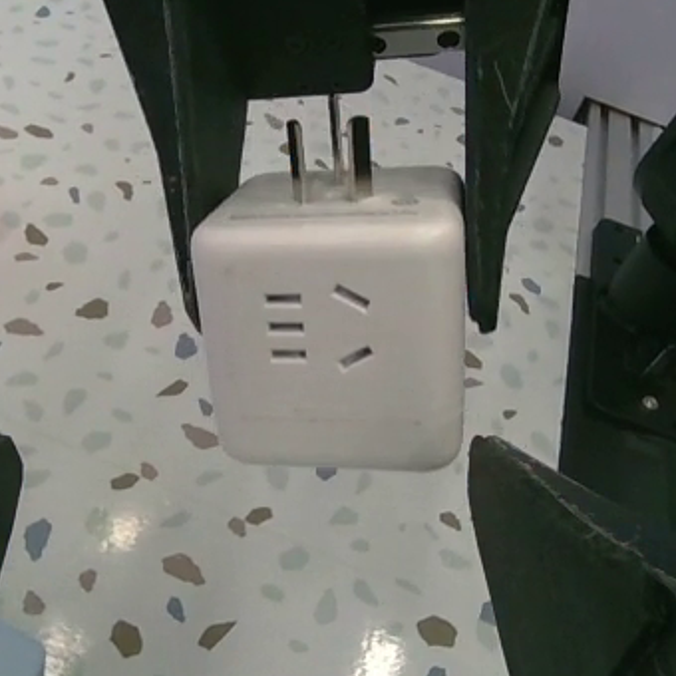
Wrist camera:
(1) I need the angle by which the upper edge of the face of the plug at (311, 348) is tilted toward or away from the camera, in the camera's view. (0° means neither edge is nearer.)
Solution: Toward the camera by 24°
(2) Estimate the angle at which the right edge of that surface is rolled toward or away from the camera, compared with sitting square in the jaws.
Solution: Toward the camera by 13°
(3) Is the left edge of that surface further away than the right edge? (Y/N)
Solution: Y
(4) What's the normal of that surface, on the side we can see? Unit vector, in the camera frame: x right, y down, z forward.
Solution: x=-0.15, y=0.39, z=-0.91
